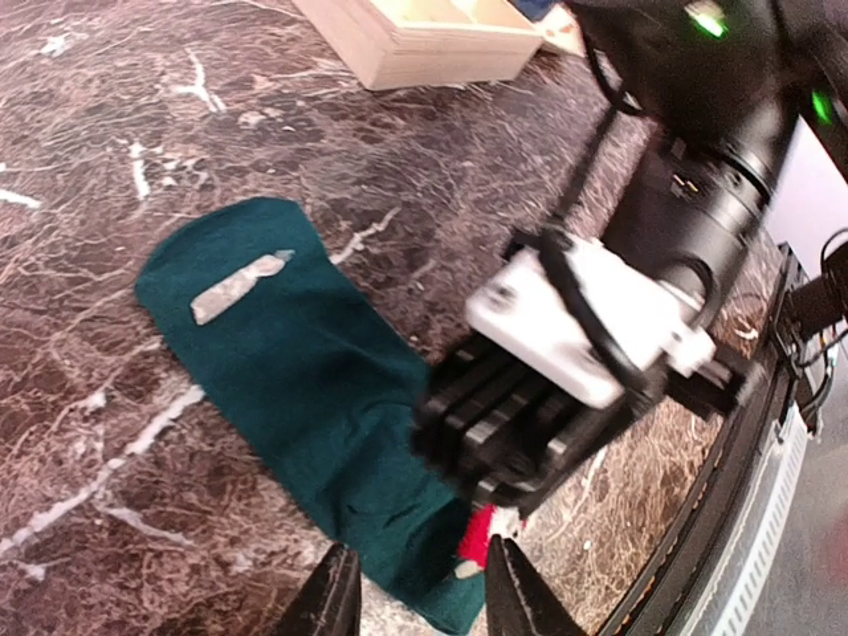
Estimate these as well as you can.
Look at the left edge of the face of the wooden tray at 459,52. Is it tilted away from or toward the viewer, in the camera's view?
Toward.
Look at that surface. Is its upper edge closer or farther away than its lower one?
Closer.
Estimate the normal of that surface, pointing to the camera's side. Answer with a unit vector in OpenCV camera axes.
x=0.55, y=0.82, z=-0.17
